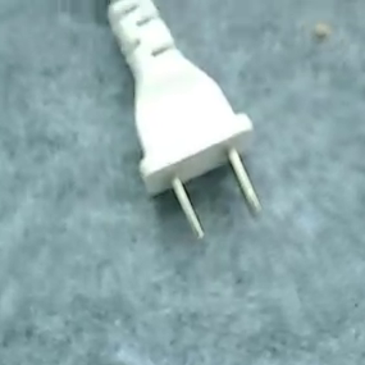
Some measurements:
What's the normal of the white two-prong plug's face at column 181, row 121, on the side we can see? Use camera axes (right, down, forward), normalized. (-0.14, -0.40, -0.90)
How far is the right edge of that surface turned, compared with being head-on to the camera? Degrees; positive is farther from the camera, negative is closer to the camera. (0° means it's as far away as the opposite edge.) -10
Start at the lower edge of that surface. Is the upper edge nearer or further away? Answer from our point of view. further away
